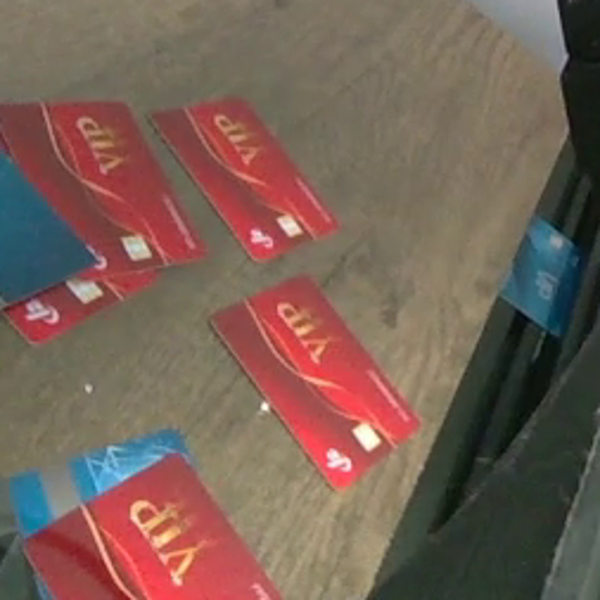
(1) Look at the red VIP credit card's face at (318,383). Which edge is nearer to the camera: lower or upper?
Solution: Lower.
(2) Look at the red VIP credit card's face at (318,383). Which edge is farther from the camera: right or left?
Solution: Right.
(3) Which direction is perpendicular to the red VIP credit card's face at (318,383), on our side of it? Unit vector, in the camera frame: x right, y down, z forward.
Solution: (0.48, -0.54, -0.70)
